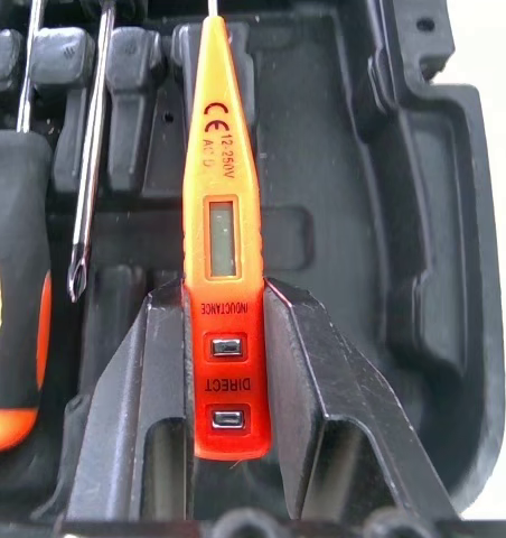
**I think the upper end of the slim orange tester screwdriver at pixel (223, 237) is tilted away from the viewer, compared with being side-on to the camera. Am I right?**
yes

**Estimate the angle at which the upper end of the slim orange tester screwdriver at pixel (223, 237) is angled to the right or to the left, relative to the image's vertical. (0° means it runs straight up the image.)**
2° to the left

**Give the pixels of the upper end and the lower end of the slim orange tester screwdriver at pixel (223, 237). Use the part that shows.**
(213, 0) and (231, 460)

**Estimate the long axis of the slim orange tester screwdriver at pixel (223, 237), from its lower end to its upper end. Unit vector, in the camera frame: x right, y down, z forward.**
x=-0.05, y=-0.97, z=0.22

